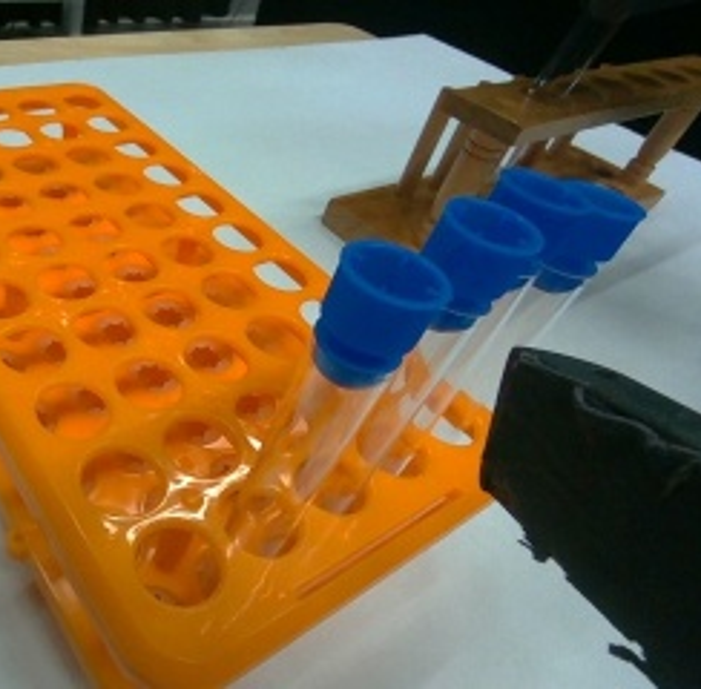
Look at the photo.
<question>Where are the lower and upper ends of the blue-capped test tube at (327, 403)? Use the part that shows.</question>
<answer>(249, 550) and (408, 250)</answer>
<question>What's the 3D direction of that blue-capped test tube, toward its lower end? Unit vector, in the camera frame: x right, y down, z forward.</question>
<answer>(-0.31, 0.65, 0.70)</answer>
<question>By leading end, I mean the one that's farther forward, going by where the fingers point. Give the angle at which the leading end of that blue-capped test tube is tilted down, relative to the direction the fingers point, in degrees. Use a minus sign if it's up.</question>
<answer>58</answer>
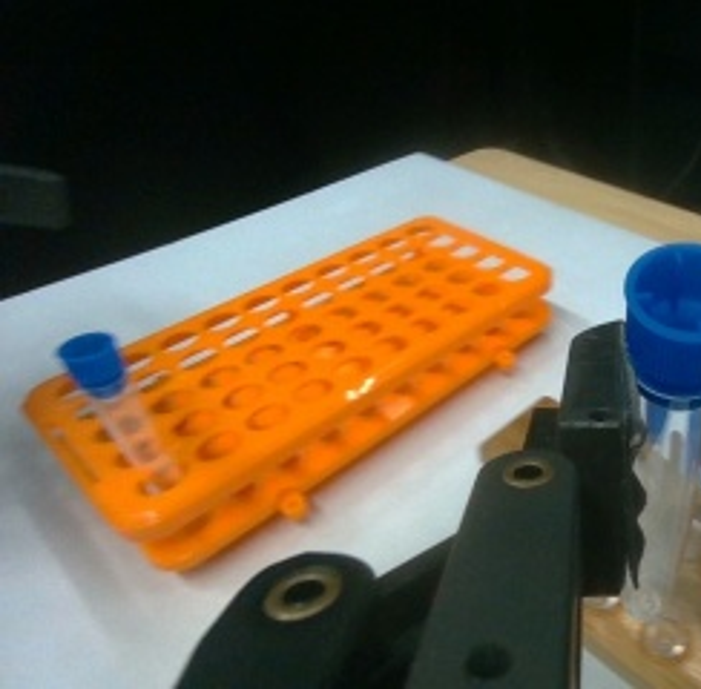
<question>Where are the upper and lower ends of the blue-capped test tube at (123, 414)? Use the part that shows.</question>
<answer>(76, 337) and (168, 487)</answer>
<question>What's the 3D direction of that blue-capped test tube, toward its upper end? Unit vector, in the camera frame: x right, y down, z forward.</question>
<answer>(-0.13, -0.72, -0.69)</answer>
